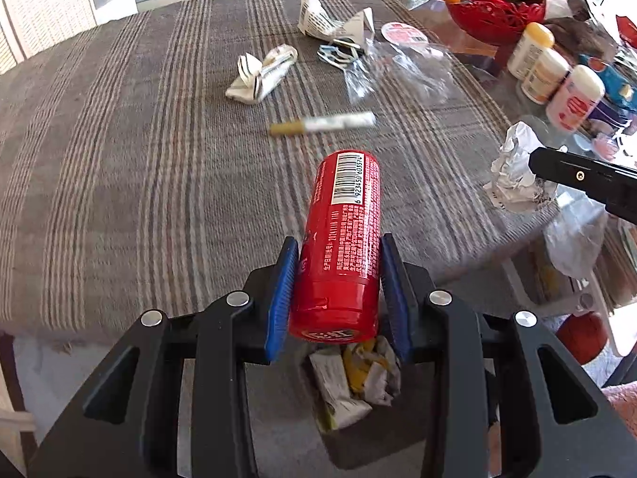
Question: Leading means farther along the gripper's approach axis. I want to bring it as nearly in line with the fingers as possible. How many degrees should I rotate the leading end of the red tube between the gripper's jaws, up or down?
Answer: Turn it down by 29 degrees

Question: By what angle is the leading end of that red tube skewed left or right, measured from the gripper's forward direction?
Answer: Right by 6 degrees

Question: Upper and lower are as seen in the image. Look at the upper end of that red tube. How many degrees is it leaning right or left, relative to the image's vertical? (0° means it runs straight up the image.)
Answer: Right by 6 degrees

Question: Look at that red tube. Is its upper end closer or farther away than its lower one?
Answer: Farther away

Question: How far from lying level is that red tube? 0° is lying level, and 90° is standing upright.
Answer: 11 degrees

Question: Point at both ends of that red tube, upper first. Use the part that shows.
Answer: (350, 150) and (330, 343)

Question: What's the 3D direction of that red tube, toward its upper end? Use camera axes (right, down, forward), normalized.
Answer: (0.13, -0.84, 0.53)

